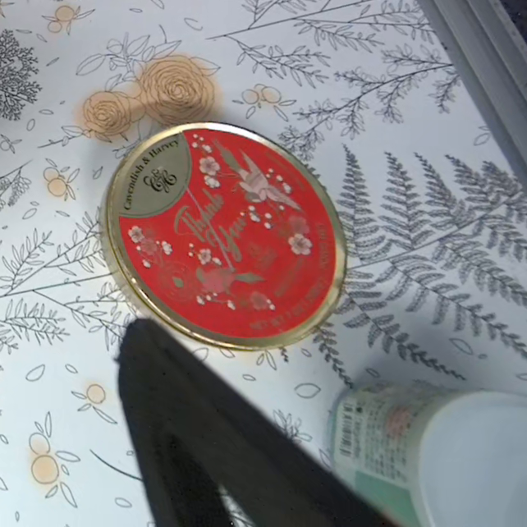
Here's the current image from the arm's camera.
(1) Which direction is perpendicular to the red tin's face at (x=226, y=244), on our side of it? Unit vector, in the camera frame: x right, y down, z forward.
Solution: x=0.38, y=-0.11, z=-0.92
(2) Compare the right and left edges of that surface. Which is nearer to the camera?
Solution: The left edge.
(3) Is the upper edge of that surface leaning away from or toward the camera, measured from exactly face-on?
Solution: Away.
